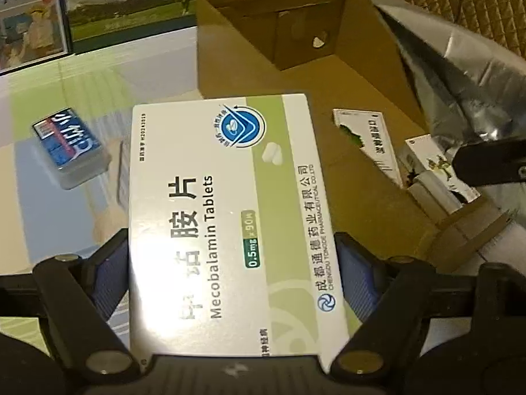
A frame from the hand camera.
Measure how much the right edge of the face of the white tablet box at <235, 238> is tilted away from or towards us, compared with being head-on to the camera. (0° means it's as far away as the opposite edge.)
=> 0 deg.
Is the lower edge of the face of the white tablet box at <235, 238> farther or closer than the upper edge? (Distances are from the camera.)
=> Closer.
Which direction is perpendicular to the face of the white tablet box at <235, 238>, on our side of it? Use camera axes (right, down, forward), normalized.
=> [0.06, -0.39, -0.92]
